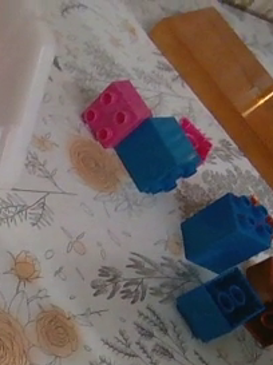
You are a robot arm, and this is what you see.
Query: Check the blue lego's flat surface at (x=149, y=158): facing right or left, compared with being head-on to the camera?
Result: left
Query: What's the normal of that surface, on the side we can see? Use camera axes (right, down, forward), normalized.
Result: [-0.53, 0.07, -0.84]
